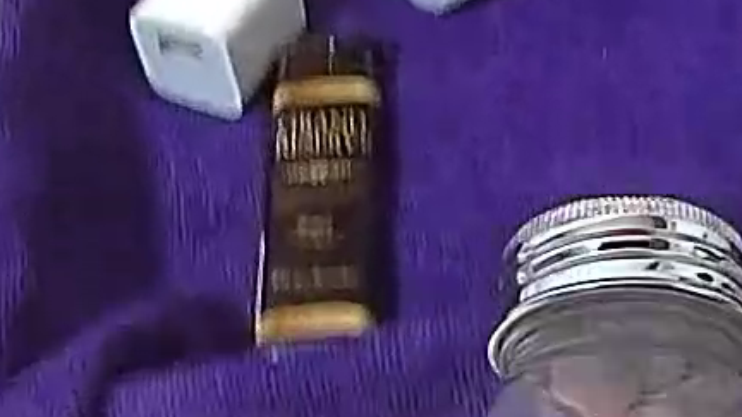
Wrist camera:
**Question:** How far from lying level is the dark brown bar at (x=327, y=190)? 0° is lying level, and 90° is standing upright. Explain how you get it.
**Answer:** Ends: lower (x=327, y=347); upper (x=331, y=34)
Axis, upper to lower (right, down, forward): [0.02, 0.81, -0.59]
Up: [-0.12, -0.60, -0.79]
Result: 1 degree.

